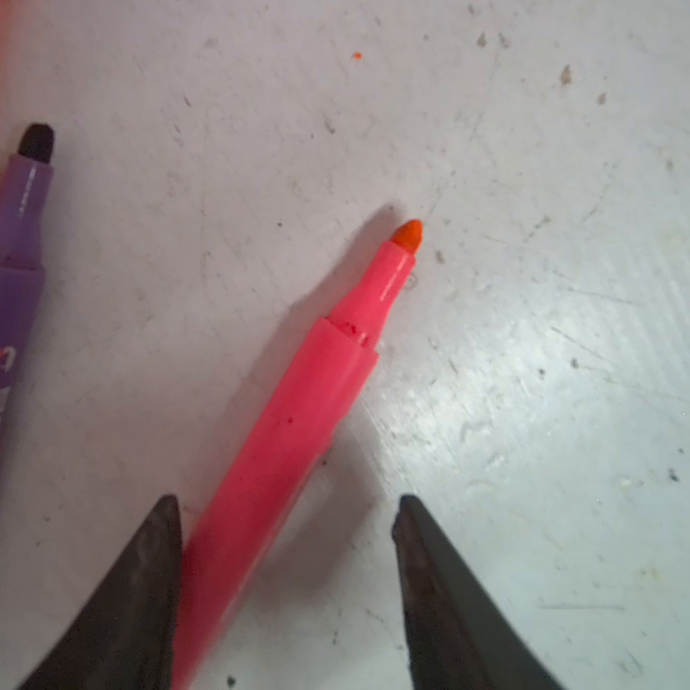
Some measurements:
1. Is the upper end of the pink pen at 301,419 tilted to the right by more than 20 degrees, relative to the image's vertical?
Yes
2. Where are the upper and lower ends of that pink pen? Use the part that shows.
418,221 and 152,670
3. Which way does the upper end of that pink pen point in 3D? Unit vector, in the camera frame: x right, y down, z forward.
[0.54, -0.84, 0.01]
